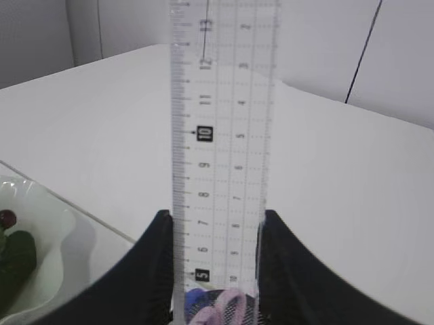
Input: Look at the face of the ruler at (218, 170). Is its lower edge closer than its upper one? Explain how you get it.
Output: Normal (right, down, forward): x=-0.07, y=0.30, z=-0.95
Result: nope
